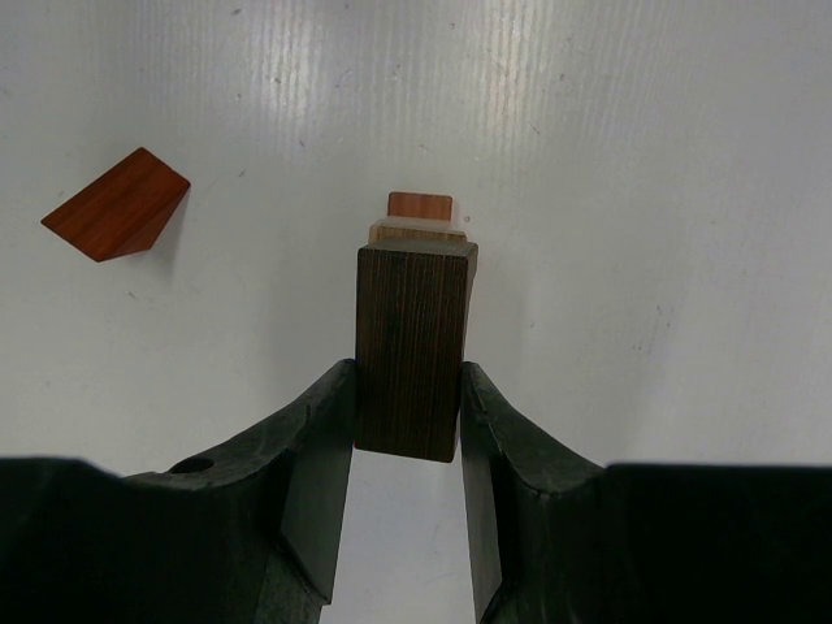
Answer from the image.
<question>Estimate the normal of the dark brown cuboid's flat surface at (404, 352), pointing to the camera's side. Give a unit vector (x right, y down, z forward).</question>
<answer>[-0.08, 0.27, -0.96]</answer>
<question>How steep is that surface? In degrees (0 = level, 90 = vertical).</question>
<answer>3°</answer>
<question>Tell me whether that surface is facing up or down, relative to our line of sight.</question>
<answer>down</answer>
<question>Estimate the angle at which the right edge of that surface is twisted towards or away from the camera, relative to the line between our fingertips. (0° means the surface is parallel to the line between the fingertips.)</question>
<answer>towards by 3°</answer>
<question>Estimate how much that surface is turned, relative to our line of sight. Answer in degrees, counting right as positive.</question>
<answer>-6</answer>
